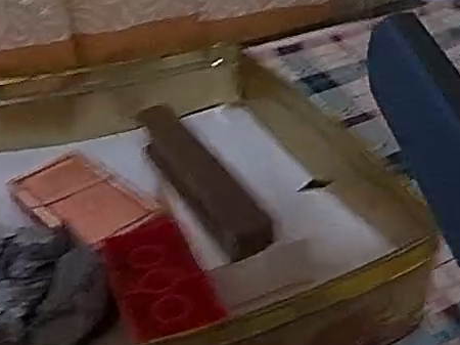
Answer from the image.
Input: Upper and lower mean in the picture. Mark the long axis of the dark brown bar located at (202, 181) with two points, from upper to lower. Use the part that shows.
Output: (148, 107) and (258, 253)
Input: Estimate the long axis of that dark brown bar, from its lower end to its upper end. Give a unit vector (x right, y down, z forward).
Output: [-0.45, -0.57, 0.69]
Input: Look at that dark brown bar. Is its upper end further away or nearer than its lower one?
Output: Further away.
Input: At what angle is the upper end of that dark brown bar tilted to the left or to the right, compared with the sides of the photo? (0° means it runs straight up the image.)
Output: Left by 37 degrees.
